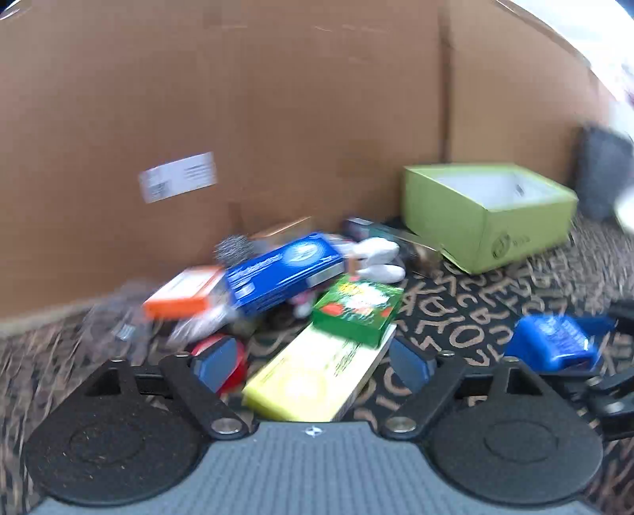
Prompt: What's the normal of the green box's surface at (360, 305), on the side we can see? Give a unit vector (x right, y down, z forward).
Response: x=-0.01, y=-0.86, z=-0.51

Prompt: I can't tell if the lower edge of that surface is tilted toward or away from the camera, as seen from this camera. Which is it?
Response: toward the camera

